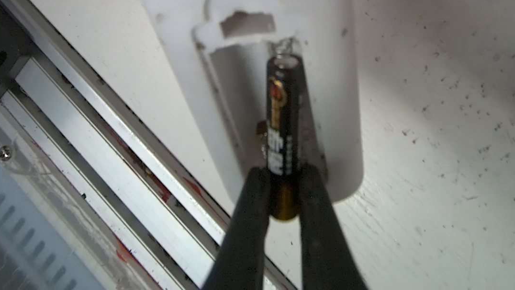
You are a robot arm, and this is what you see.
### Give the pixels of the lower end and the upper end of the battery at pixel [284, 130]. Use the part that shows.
[284, 220] and [284, 54]

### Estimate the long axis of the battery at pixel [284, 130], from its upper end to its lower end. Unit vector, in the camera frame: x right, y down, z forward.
(0.04, 0.77, 0.64)

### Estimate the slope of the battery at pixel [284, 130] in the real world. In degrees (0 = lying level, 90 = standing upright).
17°

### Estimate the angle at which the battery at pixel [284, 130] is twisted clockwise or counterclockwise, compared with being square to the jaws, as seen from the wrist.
0°

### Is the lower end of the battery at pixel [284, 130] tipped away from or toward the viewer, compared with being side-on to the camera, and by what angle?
away by 40°

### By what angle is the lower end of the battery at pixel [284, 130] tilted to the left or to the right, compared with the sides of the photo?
0°

